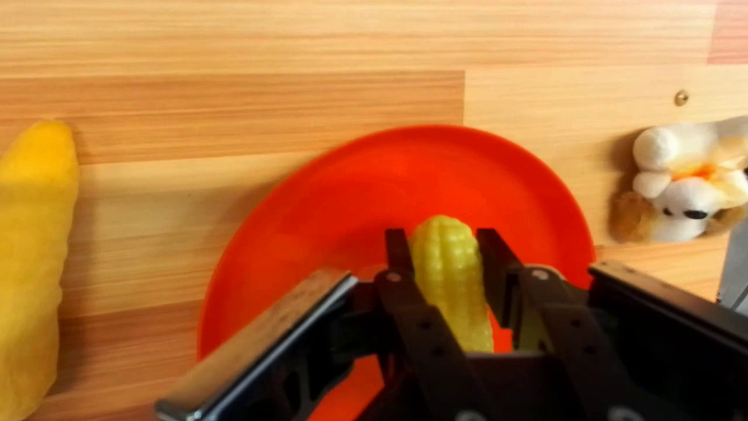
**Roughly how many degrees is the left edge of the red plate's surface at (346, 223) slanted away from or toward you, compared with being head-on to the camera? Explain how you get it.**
Normal (right, down, forward): (0.26, 0.26, -0.93)
Result: Toward by 12 deg.

